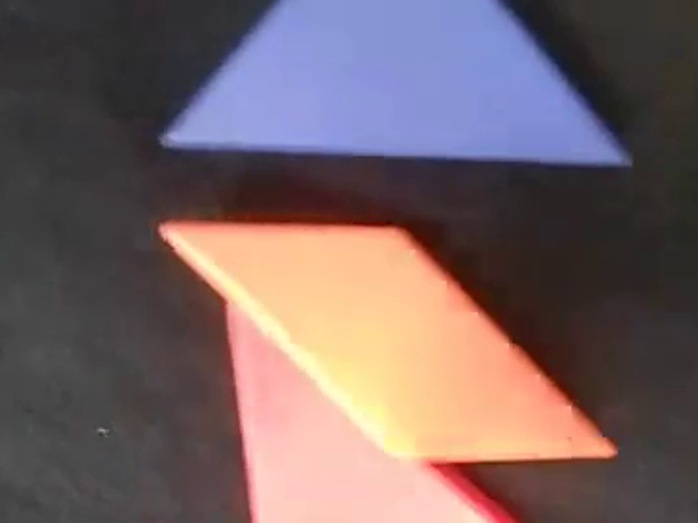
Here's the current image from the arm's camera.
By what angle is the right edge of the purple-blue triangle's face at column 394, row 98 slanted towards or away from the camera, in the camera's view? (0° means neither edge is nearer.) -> Towards the camera by 5 deg
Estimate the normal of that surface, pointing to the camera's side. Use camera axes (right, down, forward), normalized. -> [-0.14, 0.19, -0.97]
